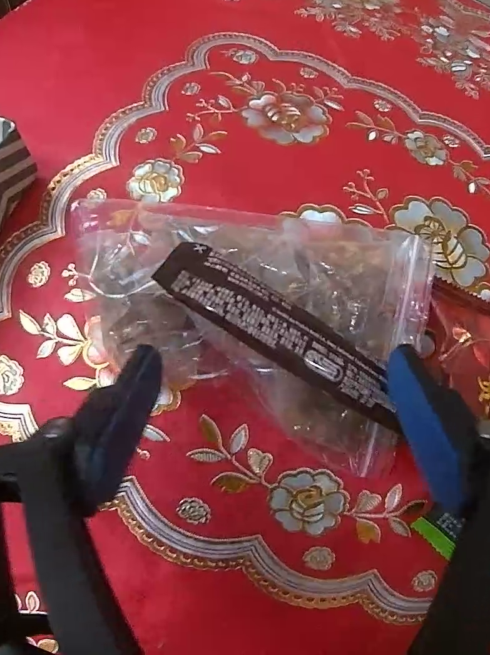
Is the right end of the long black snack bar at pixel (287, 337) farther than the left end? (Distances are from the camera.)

yes

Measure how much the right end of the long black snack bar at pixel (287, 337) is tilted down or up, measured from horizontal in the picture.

down by 33 degrees

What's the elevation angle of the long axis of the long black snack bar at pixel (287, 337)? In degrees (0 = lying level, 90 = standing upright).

12 degrees

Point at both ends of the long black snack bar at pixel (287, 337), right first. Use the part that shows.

(411, 415) and (167, 254)

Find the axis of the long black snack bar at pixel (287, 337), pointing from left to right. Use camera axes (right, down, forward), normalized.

(0.82, 0.56, 0.11)

